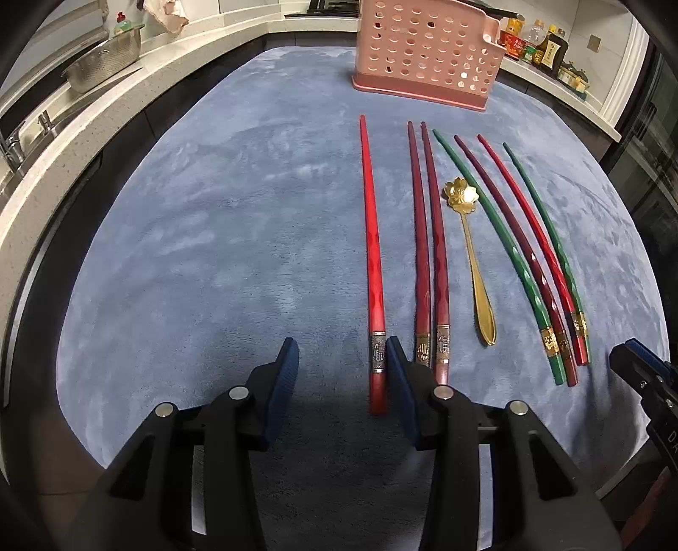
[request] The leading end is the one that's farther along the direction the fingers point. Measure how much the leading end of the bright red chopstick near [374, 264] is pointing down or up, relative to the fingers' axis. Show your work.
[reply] Ends: upper [362, 114]; lower [377, 414]
Axis, lower to upper (right, down, forward): x=0.02, y=-0.89, z=0.46
Fingers: x=-0.01, y=-0.27, z=0.96
Result: 47 deg up
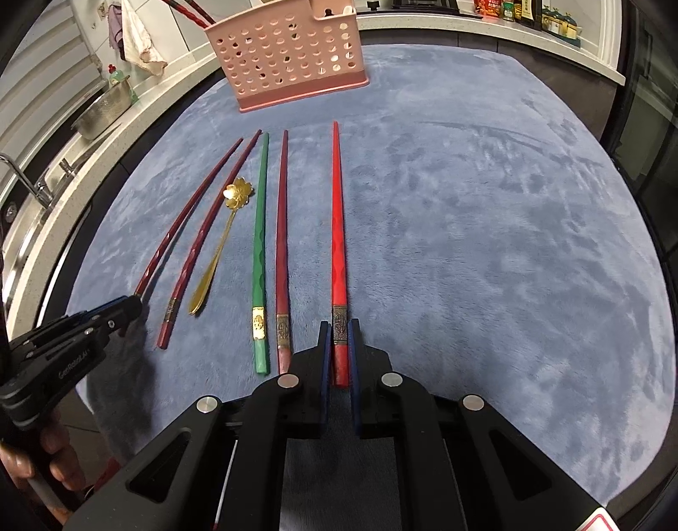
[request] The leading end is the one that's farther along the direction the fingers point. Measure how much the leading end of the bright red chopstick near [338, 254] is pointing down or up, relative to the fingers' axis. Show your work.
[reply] Ends: upper [336, 121]; lower [340, 387]
Axis, lower to upper (right, down, forward): x=-0.02, y=-0.83, z=0.55
Fingers: x=0.00, y=-0.26, z=0.97
Result: 42 deg up
